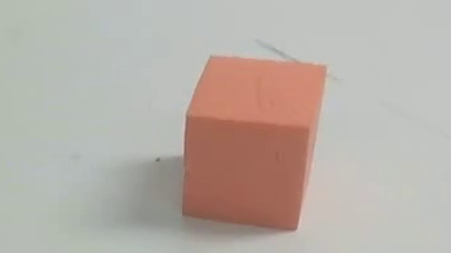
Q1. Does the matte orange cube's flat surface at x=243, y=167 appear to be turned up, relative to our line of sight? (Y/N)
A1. N

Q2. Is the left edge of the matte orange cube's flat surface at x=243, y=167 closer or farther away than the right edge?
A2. farther away

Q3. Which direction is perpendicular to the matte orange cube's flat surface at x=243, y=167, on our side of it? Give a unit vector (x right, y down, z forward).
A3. x=-0.18, y=0.53, z=-0.83

